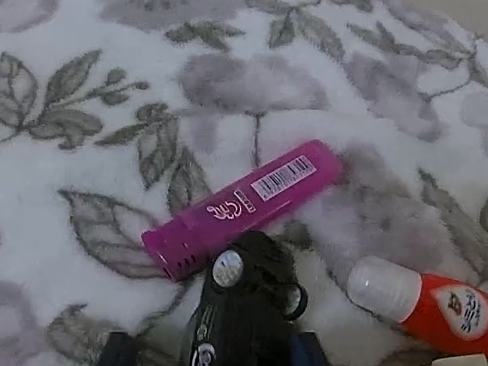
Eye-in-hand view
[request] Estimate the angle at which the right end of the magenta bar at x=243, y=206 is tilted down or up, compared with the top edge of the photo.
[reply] 32° up
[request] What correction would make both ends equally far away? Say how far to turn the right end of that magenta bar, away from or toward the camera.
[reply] turn it 25° toward the camera
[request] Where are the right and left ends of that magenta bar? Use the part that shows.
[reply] x=333, y=151 and x=154, y=262
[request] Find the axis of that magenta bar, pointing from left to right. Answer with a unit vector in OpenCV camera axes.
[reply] [0.78, -0.46, 0.43]
